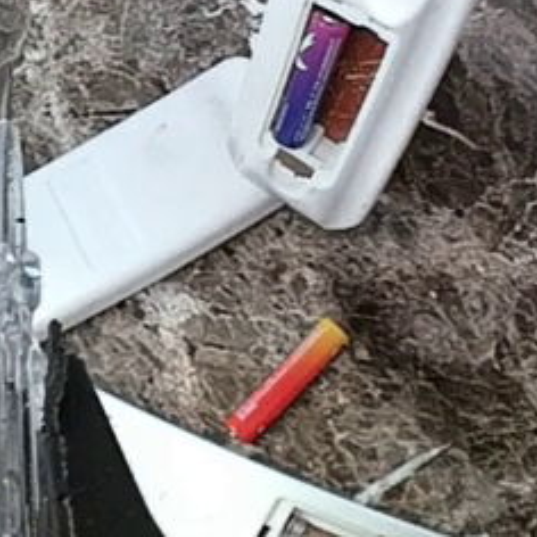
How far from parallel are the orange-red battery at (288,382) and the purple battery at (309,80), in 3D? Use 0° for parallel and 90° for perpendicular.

60 deg

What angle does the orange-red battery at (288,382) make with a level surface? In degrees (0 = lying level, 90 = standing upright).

1 deg

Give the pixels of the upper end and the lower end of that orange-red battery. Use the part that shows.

(338,326) and (234,437)

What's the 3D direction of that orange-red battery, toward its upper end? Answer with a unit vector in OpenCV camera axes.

[0.66, -0.73, 0.17]

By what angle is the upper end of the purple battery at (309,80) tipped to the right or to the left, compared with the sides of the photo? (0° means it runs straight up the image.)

to the right by 21 deg

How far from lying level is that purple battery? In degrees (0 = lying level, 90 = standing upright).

61 deg

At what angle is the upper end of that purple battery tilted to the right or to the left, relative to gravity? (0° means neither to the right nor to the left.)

to the right by 24 deg

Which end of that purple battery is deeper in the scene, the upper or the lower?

the lower end

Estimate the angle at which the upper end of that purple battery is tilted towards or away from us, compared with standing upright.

away from us by 19 deg

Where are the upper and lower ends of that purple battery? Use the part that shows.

(332,15) and (283,145)

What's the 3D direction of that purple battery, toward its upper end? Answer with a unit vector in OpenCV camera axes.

[0.29, -0.59, -0.75]

